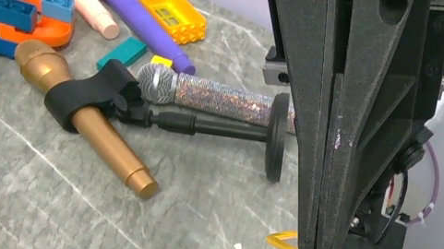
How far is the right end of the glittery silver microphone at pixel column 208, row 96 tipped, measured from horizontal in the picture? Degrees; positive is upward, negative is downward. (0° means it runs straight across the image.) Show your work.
Ends: right column 271, row 113; left column 137, row 78
Result: -15
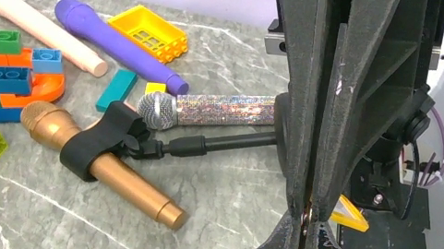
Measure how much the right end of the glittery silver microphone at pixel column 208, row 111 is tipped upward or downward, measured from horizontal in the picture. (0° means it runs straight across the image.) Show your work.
Ends: right column 274, row 112; left column 137, row 109
Result: Downward by 2 degrees
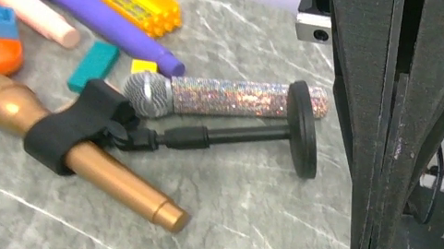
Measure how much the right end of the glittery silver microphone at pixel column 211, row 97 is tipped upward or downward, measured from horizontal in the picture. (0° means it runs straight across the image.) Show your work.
Ends: right column 288, row 100; left column 124, row 94
Result: Downward by 2 degrees
